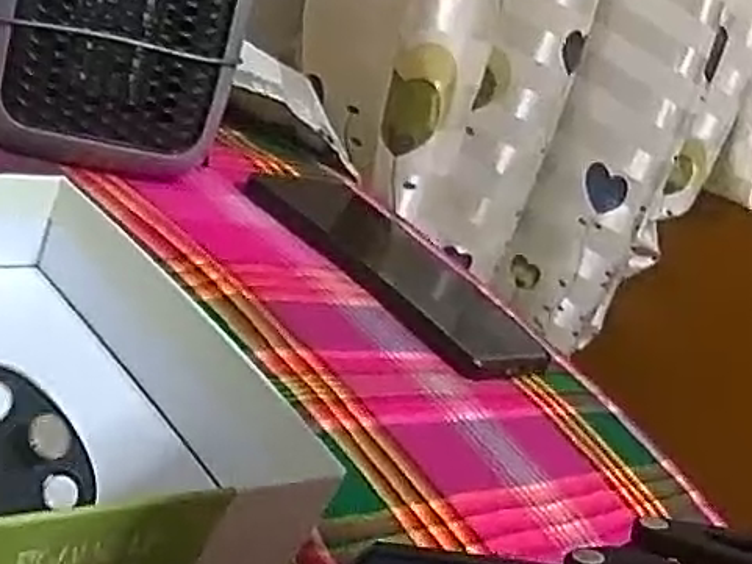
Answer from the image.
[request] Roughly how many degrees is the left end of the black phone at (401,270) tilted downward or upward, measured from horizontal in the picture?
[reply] 38° up
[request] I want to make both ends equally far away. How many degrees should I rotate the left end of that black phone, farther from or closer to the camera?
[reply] turn it 28° closer to the camera
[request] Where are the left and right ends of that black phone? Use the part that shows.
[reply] (256,164) and (537,384)
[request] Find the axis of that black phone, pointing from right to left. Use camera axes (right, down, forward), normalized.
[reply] [-0.70, -0.53, 0.47]
